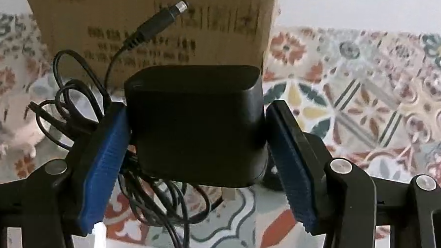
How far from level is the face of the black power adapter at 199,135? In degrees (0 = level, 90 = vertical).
60°

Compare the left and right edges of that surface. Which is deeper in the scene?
left

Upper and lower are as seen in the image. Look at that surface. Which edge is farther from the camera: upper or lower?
lower

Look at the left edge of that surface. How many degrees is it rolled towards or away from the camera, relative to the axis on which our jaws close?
away by 15°

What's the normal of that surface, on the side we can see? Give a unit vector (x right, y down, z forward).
x=-0.18, y=0.46, z=-0.87

